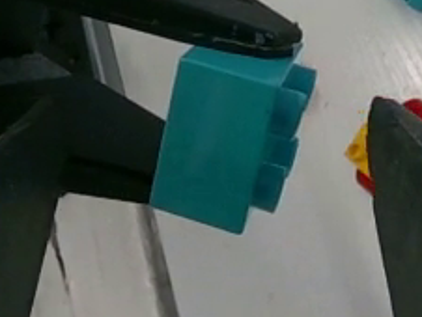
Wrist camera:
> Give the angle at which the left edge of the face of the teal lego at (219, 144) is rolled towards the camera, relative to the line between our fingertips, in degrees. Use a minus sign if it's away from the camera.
-13
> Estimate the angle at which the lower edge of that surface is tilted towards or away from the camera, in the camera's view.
away from the camera by 22 degrees
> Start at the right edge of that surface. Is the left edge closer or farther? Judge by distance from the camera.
farther
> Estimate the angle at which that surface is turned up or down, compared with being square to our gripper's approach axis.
up by 37 degrees
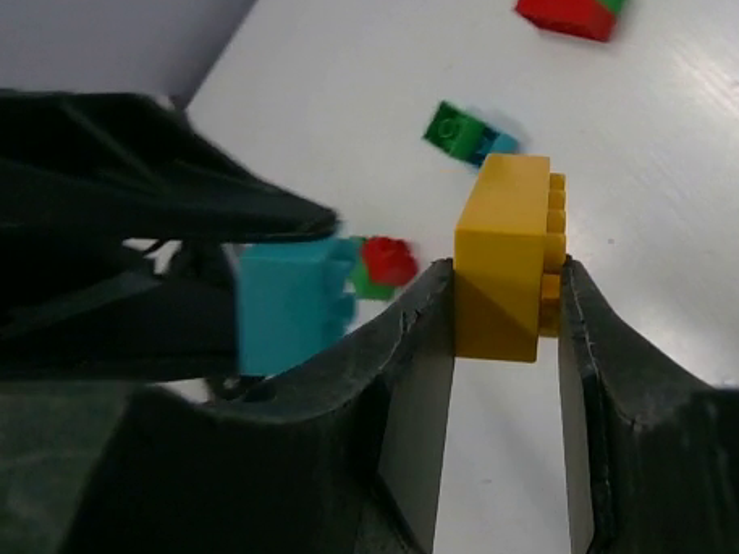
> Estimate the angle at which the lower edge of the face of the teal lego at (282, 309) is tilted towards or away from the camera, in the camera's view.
away from the camera by 26 degrees
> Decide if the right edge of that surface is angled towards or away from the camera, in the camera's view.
towards the camera
